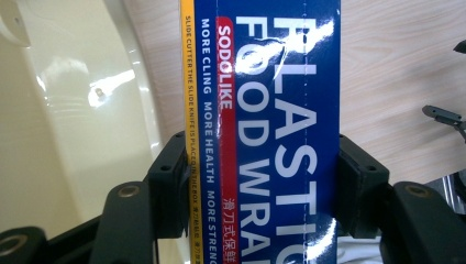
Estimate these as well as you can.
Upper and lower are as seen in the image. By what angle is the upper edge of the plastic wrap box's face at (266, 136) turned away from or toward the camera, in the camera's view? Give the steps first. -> Normal (right, down, forward): [0.06, 0.08, -1.00]
Result: Toward by 6 degrees.
